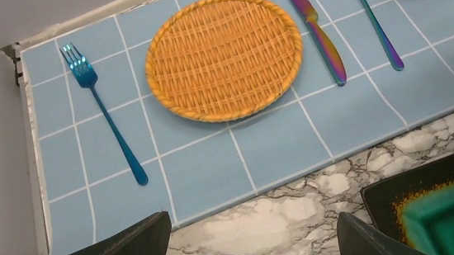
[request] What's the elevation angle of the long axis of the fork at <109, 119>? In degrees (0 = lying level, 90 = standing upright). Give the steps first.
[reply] Ends: upper <67, 44>; lower <145, 184>
Axis, lower to upper (right, down, forward): (-0.51, -0.71, 0.49)
Up: (-0.21, -0.49, -0.85)
Result: 2°.
